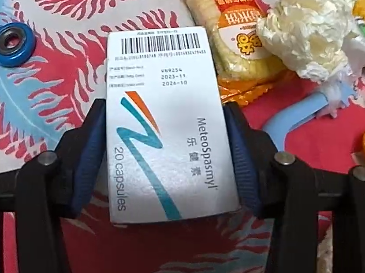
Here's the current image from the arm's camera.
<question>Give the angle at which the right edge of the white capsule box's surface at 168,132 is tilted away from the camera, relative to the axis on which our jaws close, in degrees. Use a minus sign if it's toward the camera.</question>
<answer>1</answer>
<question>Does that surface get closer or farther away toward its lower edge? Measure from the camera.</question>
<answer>closer</answer>
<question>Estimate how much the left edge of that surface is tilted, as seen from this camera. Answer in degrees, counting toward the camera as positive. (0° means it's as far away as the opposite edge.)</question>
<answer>2</answer>
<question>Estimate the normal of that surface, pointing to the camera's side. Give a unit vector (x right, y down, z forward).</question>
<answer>(0.07, -0.23, -0.97)</answer>
